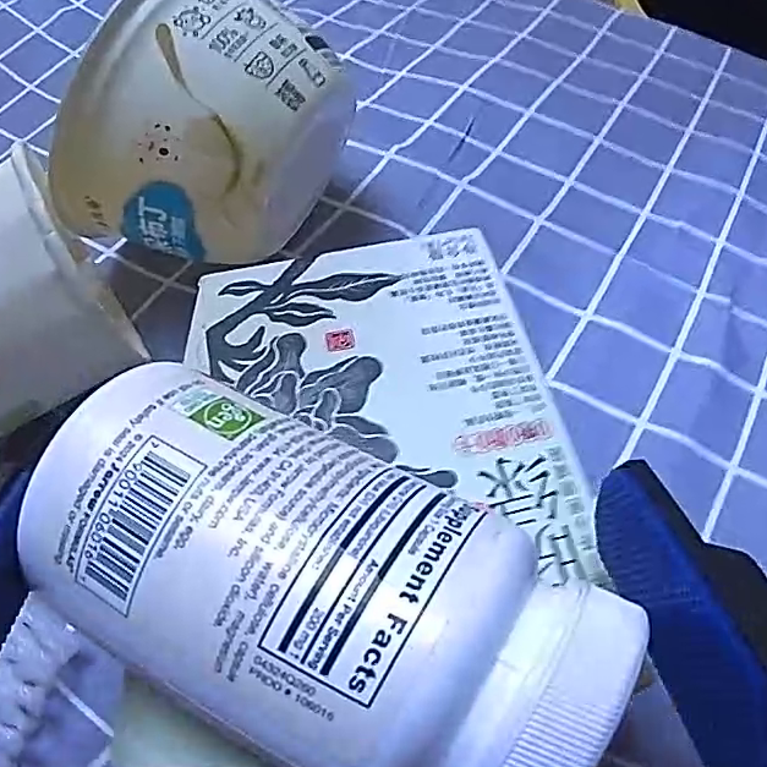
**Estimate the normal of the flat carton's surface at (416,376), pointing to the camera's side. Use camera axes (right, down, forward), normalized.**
[-0.01, -0.57, -0.82]

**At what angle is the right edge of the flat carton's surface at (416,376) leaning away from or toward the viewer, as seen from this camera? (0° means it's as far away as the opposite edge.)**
away from the viewer by 2 deg

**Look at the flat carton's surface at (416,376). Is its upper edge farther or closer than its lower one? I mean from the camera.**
farther

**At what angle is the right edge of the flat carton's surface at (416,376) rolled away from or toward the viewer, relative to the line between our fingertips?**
toward the viewer by 5 deg

